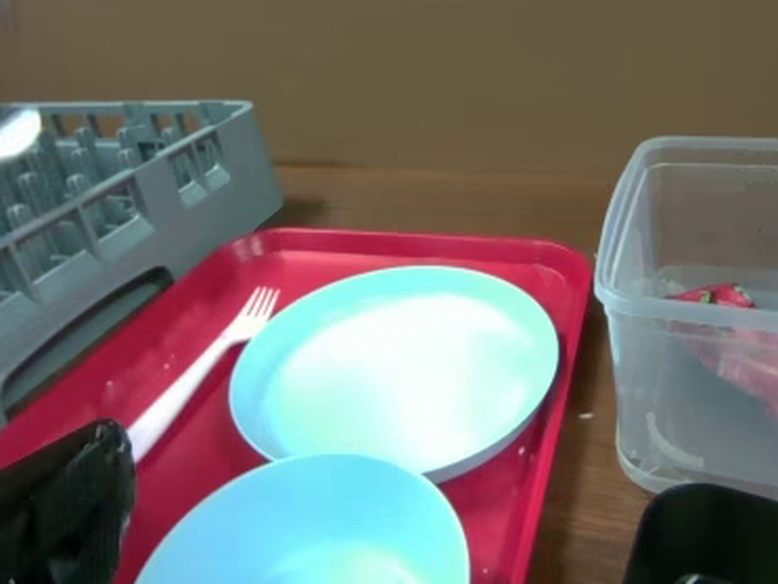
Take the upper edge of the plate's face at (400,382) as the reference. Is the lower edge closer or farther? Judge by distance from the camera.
closer
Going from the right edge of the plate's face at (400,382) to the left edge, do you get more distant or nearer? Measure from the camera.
more distant
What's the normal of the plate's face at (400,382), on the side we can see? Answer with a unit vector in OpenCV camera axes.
x=-0.15, y=-0.83, z=-0.54
